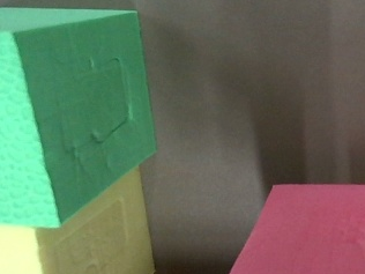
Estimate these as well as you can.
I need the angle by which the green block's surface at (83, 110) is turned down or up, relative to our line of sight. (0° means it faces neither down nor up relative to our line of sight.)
down by 2 degrees
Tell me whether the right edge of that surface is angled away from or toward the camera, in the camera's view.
away
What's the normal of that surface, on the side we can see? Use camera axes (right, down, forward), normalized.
[0.91, 0.03, -0.42]
